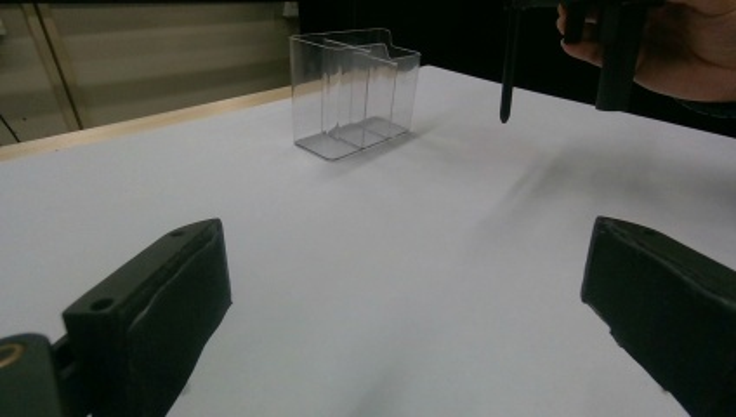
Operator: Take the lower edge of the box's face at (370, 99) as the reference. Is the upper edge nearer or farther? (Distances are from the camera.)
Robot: Nearer.
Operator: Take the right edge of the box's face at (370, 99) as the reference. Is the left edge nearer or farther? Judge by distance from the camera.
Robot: Nearer.
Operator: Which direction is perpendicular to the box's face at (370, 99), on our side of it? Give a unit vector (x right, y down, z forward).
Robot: x=0.72, y=0.44, z=-0.54
